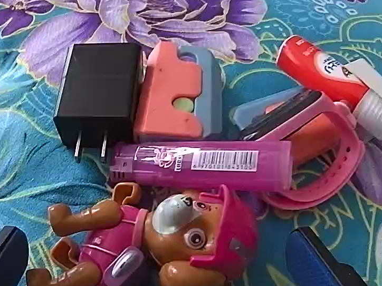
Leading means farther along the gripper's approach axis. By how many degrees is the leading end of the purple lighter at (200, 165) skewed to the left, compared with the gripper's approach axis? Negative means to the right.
61
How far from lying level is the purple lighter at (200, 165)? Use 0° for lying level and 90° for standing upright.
24°
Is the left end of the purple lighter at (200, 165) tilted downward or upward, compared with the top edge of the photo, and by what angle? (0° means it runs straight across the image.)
1° upward
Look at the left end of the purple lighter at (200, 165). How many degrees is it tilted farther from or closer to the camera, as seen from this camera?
24° farther from the camera
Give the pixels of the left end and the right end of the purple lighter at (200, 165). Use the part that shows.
(109, 162) and (291, 166)
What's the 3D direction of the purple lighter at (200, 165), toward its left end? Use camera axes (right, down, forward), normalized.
[-0.92, 0.01, 0.40]
